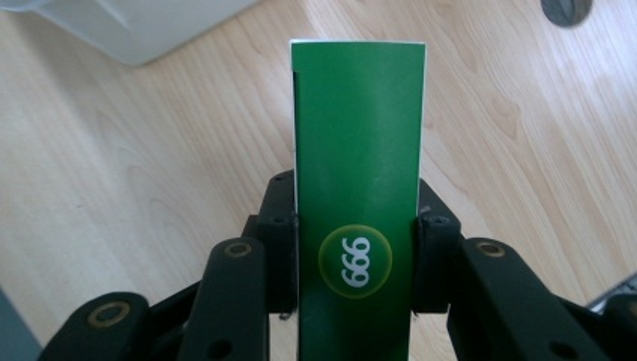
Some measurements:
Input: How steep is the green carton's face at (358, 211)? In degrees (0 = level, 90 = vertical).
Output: 9 degrees
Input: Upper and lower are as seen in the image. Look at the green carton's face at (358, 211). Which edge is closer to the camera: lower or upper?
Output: upper
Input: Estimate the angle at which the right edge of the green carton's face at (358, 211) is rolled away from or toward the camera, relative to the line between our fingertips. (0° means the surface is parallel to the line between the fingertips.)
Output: 0 degrees
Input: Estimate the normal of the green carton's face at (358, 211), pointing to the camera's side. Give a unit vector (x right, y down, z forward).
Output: (0.00, 0.16, -0.99)
